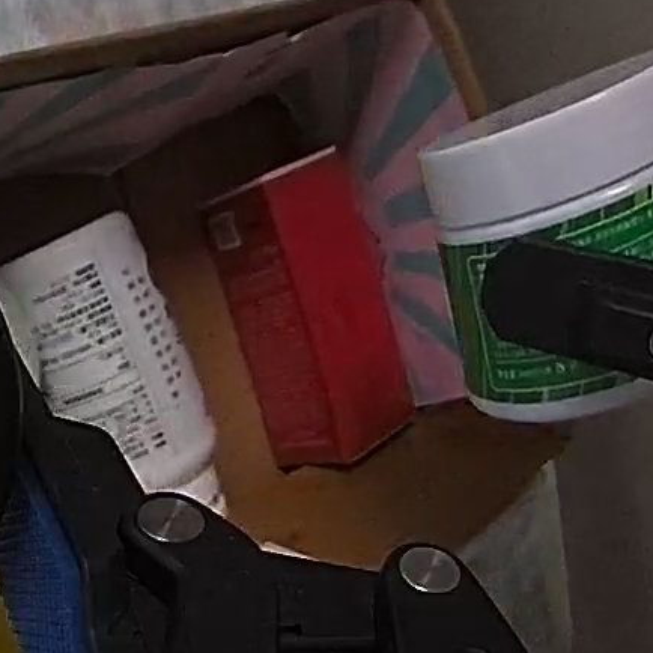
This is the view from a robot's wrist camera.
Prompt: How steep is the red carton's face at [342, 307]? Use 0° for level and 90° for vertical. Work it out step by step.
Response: Normal (right, down, forward): x=0.65, y=-0.10, z=-0.75
Up: x=0.69, y=-0.08, z=-0.72
Result: 3°

